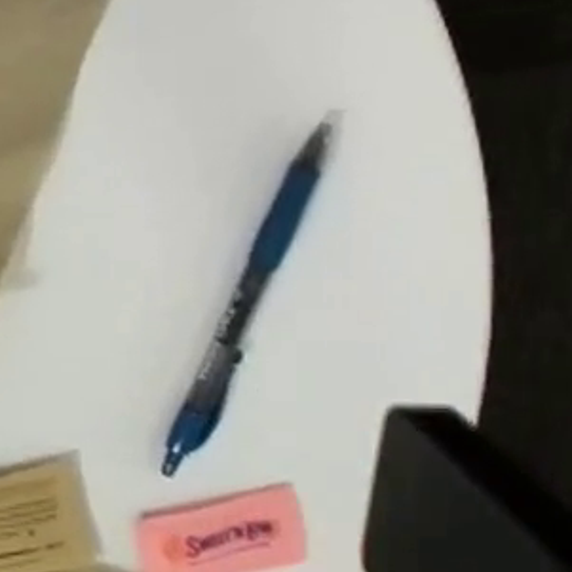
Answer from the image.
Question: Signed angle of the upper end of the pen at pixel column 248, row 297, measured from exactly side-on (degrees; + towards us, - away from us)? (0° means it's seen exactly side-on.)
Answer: 13

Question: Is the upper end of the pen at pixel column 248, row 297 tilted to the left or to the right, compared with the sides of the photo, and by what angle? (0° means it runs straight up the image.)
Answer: to the right by 23 deg

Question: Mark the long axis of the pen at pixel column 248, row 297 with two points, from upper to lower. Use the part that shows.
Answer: column 329, row 110 and column 170, row 477

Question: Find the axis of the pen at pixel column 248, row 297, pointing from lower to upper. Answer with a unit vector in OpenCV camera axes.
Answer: (0.37, -0.91, -0.21)

